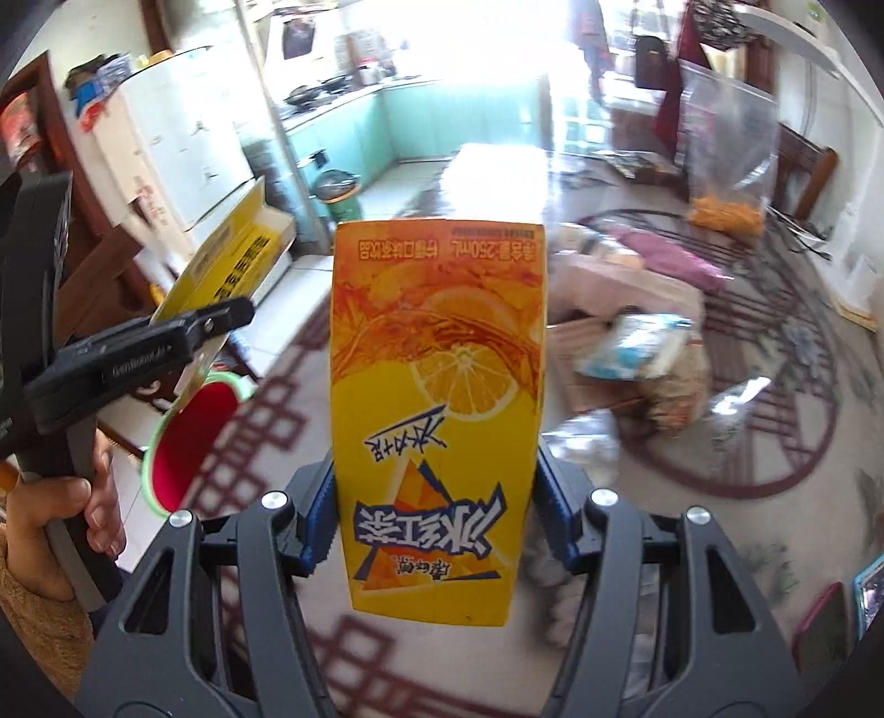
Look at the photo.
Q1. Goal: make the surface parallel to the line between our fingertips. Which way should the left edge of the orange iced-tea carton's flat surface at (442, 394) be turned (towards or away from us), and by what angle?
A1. turn it towards us by 7°

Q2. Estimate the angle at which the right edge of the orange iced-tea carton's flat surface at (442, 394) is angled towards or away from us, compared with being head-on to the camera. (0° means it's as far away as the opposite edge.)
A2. towards by 7°

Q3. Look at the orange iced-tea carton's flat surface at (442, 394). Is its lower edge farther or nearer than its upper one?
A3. farther

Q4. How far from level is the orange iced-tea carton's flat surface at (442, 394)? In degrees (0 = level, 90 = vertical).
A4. 42°

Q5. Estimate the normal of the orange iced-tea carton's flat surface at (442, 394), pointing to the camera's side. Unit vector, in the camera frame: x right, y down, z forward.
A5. x=-0.11, y=0.09, z=-0.99

